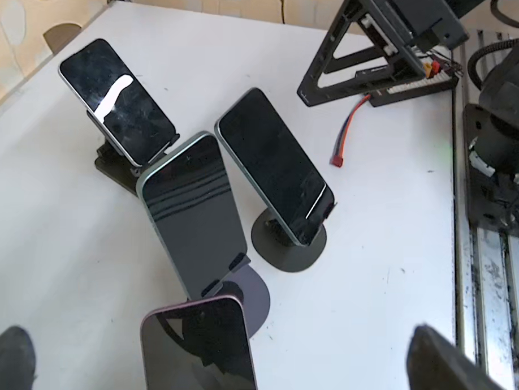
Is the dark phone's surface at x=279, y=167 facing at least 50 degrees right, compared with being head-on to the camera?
no
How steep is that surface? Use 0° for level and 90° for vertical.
47 degrees
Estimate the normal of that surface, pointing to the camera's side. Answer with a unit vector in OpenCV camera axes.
x=0.59, y=-0.06, z=-0.81
